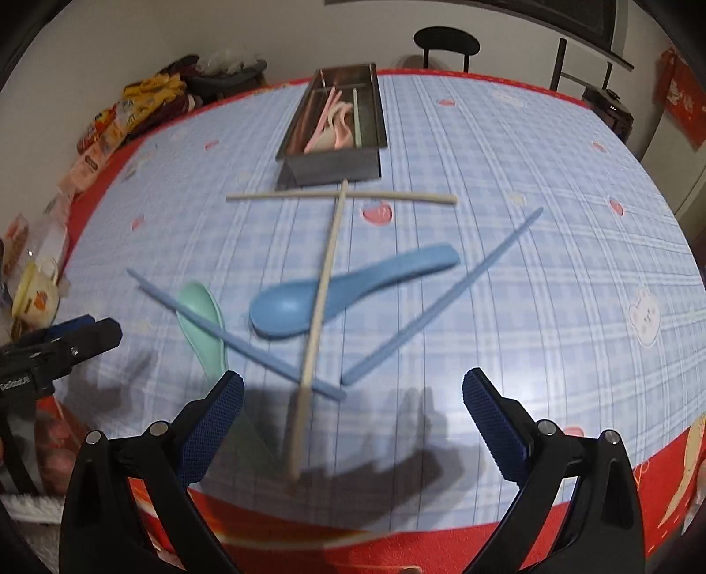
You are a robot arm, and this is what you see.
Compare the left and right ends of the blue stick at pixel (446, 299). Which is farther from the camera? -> Right
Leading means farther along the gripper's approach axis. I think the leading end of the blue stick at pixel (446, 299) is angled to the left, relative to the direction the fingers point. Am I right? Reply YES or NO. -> NO
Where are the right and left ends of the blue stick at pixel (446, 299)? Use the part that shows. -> (542, 207) and (341, 384)
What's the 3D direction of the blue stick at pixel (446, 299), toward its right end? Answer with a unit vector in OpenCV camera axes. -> [0.79, -0.58, 0.19]
